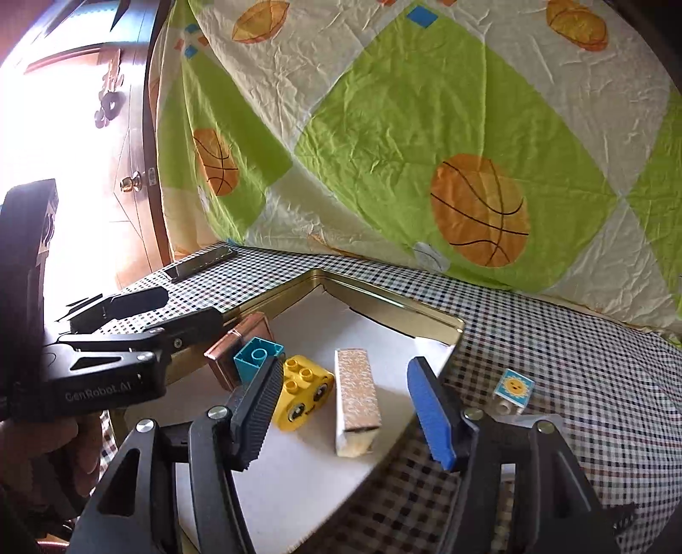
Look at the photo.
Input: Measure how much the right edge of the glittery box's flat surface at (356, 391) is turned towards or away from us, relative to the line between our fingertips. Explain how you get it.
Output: Normal (right, down, forward): [0.00, -0.90, -0.43]
Line between the fingertips: [1.00, 0.00, -0.01]
Result: 0°
